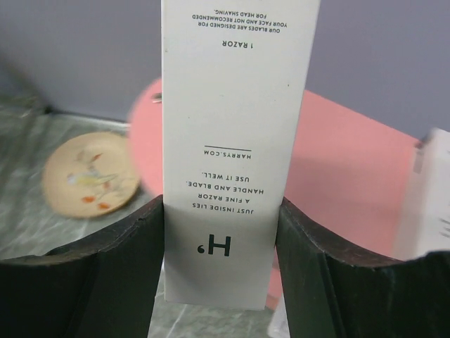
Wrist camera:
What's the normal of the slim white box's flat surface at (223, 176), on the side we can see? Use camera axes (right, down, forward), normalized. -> (-0.07, 0.32, -0.95)
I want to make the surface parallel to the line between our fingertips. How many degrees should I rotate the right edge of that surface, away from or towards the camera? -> Turn it 2 degrees away from the camera
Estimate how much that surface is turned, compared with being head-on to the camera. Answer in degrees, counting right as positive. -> -4
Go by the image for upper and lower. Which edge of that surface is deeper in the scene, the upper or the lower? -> Lower
